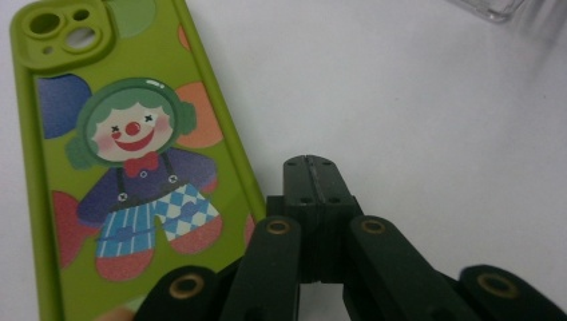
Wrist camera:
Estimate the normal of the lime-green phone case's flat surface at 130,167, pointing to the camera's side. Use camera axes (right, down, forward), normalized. [0.03, -0.35, -0.94]
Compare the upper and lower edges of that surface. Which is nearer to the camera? Lower
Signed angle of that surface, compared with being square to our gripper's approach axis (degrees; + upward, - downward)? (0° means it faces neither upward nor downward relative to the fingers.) 38
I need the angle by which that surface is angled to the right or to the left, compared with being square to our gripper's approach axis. Right by 2°
